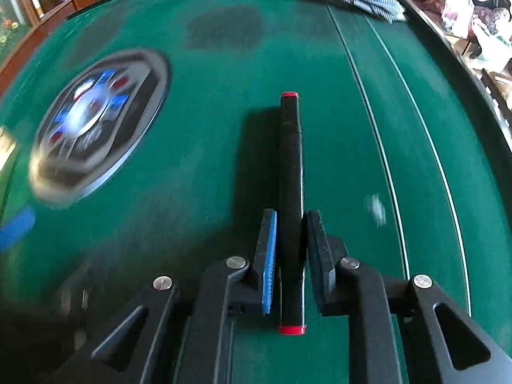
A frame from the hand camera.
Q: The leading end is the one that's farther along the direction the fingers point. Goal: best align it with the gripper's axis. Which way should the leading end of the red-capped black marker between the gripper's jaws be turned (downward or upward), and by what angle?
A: Turn it 40 degrees down.
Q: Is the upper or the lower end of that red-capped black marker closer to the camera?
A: Lower.
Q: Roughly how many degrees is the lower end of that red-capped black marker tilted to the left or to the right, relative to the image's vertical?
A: 1 degree right.
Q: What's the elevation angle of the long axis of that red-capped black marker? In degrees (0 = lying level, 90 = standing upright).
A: 4 degrees.
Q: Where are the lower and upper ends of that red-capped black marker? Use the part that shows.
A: x=293, y=335 and x=287, y=91
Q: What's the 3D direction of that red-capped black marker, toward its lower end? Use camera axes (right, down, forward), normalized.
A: x=-0.05, y=0.90, z=-0.44
